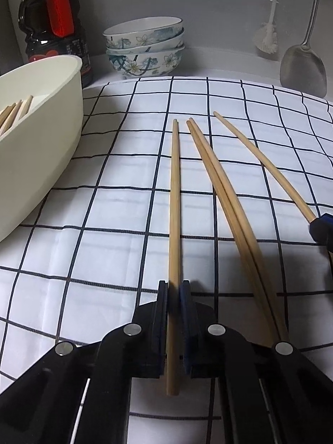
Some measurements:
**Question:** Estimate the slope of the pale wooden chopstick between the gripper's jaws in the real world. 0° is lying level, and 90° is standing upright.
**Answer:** 0 degrees

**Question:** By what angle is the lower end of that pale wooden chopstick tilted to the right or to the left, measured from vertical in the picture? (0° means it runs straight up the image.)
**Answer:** 1 degree left

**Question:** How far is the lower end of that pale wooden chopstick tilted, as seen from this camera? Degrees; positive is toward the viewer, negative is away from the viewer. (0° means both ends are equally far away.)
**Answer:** 35

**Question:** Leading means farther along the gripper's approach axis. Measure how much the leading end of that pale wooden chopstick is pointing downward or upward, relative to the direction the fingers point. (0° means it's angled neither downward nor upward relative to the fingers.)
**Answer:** 45 degrees up

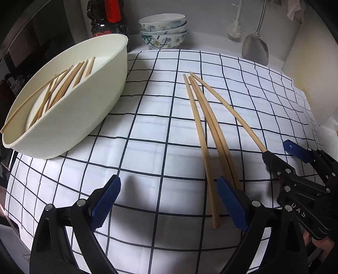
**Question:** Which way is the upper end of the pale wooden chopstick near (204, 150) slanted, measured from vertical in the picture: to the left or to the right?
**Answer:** left

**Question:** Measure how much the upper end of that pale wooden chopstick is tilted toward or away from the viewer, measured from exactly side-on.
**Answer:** 31 degrees away

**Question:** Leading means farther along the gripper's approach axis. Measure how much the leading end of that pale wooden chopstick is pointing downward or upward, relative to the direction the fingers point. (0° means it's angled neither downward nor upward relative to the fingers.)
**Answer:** 47 degrees up

